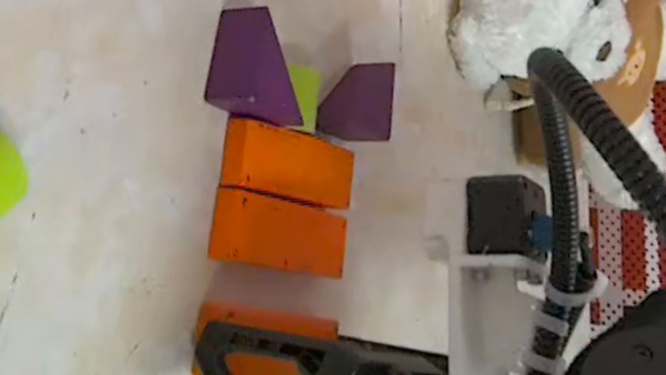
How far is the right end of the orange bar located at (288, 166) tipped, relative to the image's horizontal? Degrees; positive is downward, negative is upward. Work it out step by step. Ends: right (355, 184); left (221, 149)
Result: 15
